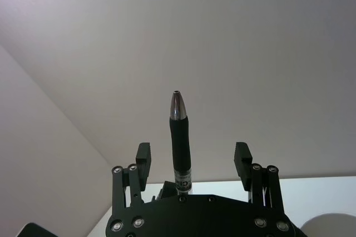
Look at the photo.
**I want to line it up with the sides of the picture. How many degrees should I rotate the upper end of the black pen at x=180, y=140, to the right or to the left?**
turn it right by 4°

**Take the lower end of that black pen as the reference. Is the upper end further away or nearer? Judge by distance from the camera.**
nearer

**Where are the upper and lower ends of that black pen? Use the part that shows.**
x=176, y=90 and x=184, y=194

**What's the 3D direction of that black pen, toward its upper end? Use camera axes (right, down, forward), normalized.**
x=-0.07, y=-0.94, z=-0.32

